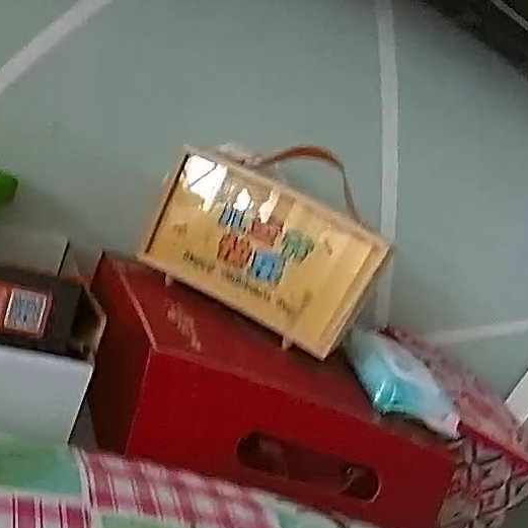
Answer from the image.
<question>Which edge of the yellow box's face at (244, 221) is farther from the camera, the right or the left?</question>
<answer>The left edge.</answer>
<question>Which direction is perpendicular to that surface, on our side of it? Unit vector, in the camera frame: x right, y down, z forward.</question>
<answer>[-0.27, 0.05, -0.96]</answer>
